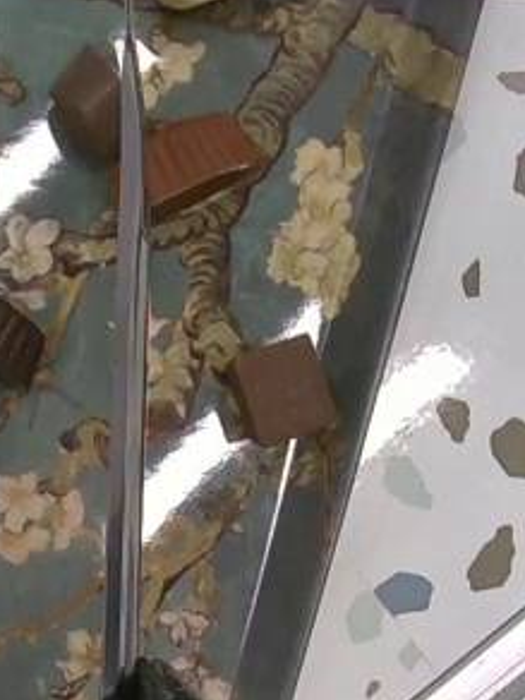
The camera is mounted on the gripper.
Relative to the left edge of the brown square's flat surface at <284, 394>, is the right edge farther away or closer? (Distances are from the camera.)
Farther away
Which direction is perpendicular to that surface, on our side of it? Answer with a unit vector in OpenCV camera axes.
[0.22, -0.10, -0.97]
